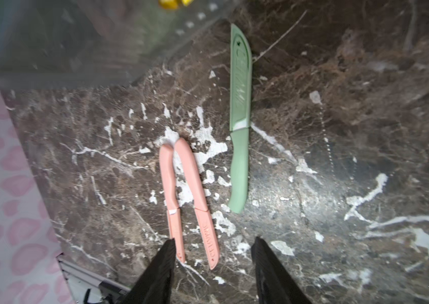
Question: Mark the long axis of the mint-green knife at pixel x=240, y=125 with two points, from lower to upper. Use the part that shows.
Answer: x=239, y=213 and x=241, y=23

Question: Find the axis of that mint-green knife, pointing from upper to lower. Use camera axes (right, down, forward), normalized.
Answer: (0.03, 0.96, 0.28)

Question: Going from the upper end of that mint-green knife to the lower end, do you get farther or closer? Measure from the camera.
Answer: Farther

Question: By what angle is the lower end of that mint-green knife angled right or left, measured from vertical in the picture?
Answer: 1° left

